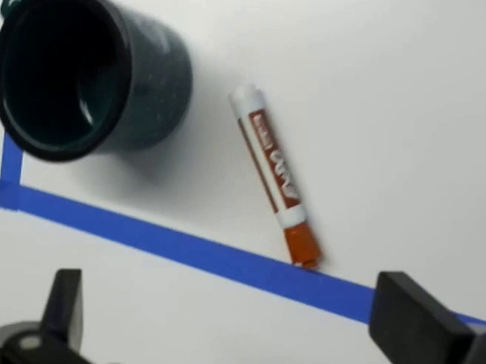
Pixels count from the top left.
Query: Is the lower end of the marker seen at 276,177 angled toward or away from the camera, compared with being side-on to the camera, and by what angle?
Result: toward by 3°
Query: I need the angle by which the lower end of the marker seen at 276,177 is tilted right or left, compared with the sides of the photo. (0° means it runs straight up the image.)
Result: right by 22°
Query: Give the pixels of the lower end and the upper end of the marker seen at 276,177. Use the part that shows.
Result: 313,268 and 239,86
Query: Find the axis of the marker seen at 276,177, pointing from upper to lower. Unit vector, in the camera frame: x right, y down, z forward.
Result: x=0.37, y=0.93, z=-0.07
